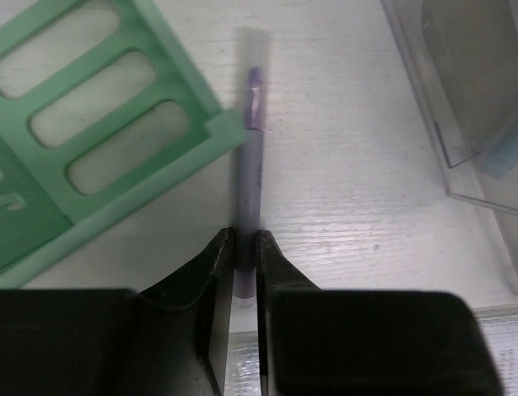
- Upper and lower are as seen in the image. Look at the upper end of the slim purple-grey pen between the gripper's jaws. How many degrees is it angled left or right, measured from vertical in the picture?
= right by 4°
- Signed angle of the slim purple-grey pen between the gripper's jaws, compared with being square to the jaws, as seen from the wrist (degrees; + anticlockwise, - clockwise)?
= -5
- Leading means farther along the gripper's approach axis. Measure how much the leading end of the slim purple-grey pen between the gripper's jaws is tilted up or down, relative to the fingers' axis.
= up by 49°
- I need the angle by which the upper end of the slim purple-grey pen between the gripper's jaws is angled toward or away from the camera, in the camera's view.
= toward by 7°
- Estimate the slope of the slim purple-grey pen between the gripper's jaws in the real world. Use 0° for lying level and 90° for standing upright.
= 1°
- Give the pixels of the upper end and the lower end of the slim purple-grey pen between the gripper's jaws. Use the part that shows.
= 257,67 and 242,298
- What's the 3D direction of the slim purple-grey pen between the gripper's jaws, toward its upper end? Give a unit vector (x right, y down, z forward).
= [0.07, -0.99, -0.15]
